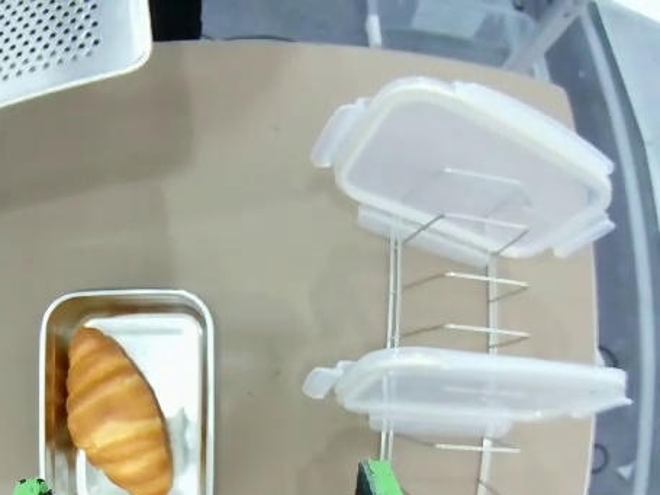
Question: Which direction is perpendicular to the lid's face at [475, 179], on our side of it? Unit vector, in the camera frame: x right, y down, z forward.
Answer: (-0.14, 0.90, -0.42)

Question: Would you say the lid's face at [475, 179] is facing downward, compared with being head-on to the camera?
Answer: Yes

